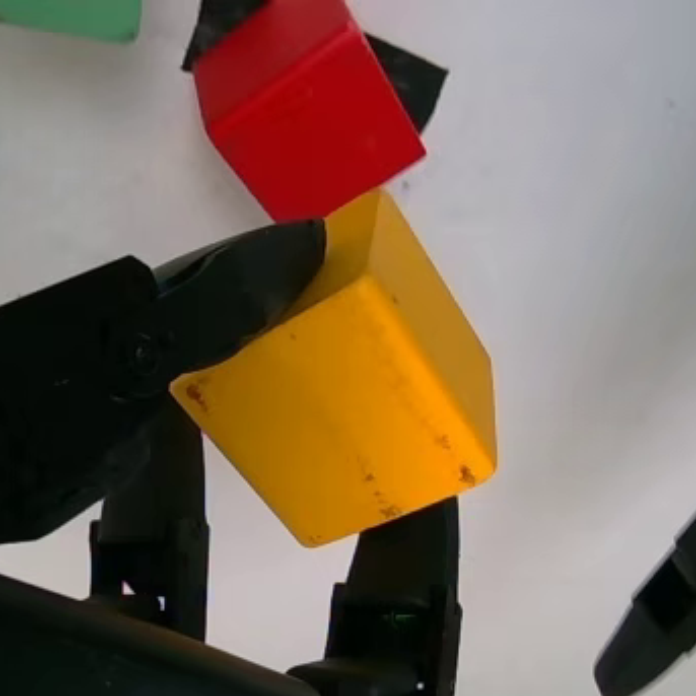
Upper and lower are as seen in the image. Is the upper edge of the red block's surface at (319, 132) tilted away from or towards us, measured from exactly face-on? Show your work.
Normal (right, down, forward): (0.16, 0.70, -0.70)
Result: towards us
